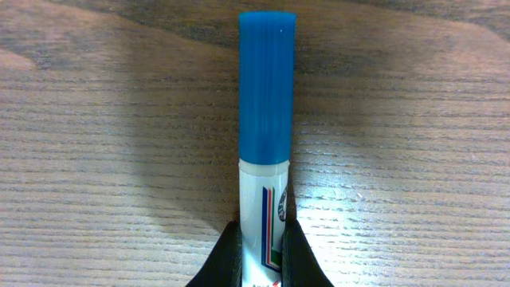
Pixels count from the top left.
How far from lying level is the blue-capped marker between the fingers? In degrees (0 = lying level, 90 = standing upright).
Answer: 6°
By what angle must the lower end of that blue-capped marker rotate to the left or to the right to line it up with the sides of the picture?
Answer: 0°
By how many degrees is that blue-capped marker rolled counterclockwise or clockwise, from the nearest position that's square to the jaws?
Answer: CCW by 1°
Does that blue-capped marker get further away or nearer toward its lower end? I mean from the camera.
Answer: further away
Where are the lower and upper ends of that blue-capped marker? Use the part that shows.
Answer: (263,286) and (266,12)
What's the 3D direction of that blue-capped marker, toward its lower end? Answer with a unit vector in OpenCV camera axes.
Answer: (0.00, 0.97, 0.24)
